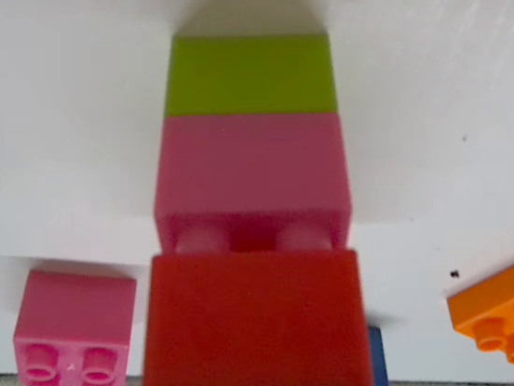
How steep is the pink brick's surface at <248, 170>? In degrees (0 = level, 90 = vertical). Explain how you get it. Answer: Normal (right, down, forward): [0.01, -0.63, -0.78]
Up: [0.07, 0.80, -0.60]
Result: 88 deg.
